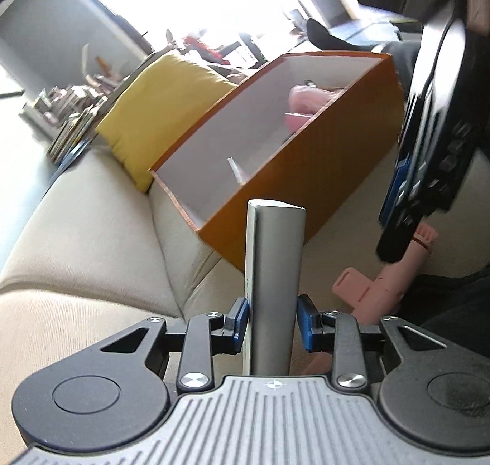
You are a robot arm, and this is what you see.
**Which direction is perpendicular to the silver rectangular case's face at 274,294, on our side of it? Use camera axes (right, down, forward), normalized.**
[-0.04, 0.03, -1.00]

